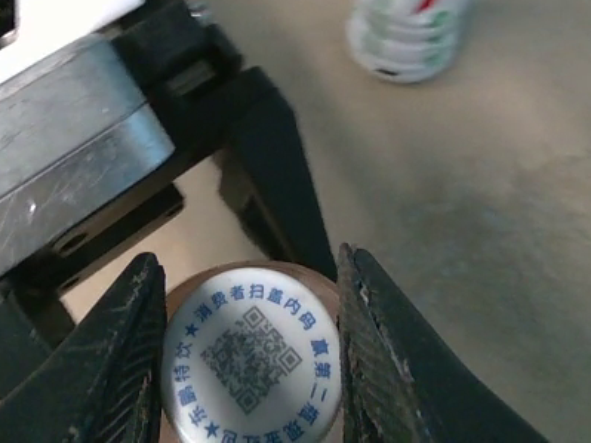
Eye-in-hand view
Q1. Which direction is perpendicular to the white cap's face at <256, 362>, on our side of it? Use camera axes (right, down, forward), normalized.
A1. (0.08, -0.34, -0.94)

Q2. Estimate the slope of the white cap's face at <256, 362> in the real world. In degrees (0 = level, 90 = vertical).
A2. 4°

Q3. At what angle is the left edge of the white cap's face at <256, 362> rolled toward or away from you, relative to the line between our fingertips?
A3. Toward by 1°

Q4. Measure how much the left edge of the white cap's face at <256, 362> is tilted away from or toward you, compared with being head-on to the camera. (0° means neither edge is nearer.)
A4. Toward by 1°

